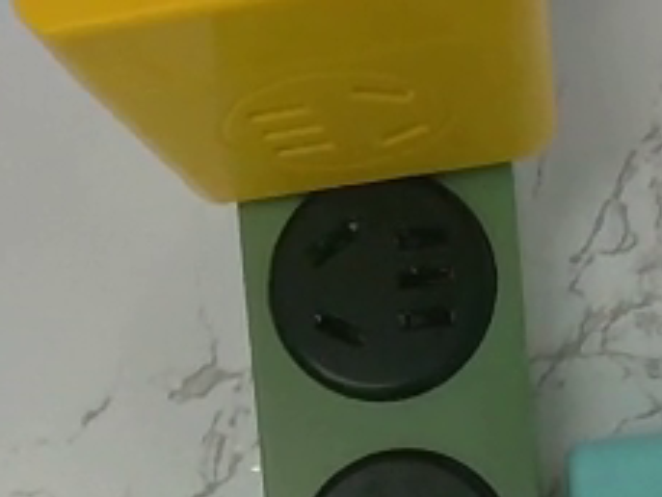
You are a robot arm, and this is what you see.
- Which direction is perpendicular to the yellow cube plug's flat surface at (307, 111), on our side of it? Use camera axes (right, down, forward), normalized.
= [0.10, 0.95, -0.31]
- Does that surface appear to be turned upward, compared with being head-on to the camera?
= no
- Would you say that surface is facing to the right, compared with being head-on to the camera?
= yes
